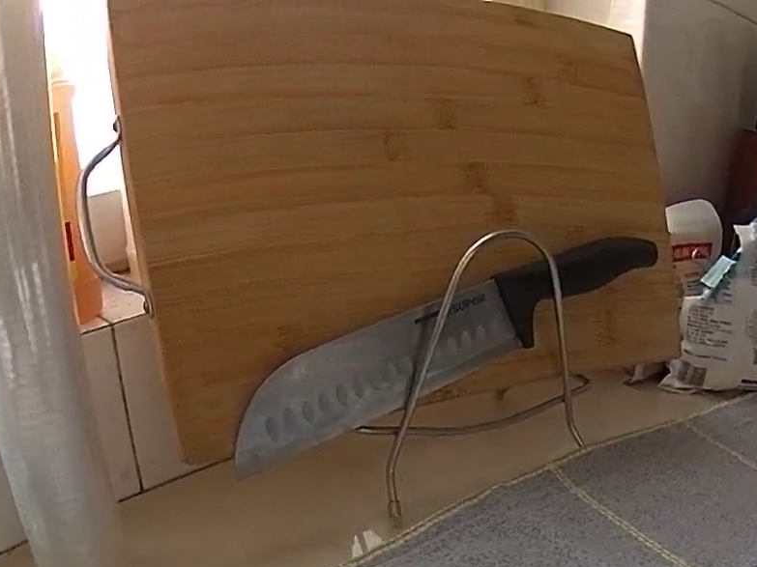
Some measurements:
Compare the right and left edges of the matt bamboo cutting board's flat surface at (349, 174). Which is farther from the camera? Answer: right
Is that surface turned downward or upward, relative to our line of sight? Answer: up
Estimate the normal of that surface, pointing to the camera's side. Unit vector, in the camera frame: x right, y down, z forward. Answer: x=0.48, y=-0.12, z=-0.87
